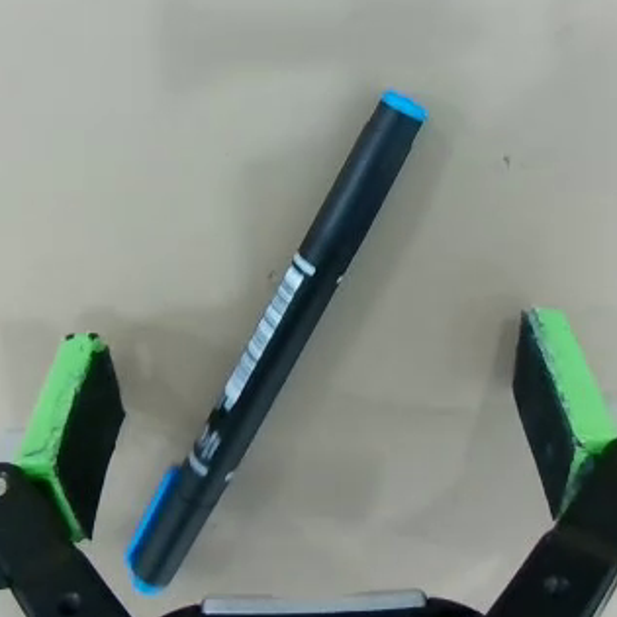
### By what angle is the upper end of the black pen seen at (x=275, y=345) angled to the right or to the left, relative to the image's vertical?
Right by 29°

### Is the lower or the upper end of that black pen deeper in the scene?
Lower

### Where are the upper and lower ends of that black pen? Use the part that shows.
(x=410, y=98) and (x=136, y=589)

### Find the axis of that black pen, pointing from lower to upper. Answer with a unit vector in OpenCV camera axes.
(0.45, -0.81, -0.37)

